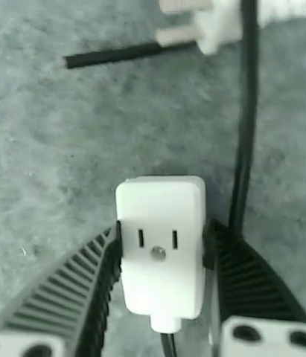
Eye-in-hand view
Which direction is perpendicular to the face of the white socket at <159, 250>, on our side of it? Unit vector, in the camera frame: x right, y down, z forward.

x=-0.21, y=0.18, z=-0.96

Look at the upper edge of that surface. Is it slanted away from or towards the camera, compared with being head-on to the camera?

Towards the camera.

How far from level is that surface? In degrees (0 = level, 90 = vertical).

6°.

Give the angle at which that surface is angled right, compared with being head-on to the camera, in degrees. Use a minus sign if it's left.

-12

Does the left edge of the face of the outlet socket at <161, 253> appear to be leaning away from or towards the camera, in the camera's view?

Away from the camera.

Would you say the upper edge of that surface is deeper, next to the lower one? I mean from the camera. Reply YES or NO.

NO

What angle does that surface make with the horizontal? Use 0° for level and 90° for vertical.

6°.

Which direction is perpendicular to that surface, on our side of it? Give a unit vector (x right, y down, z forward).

x=-0.21, y=0.18, z=-0.96

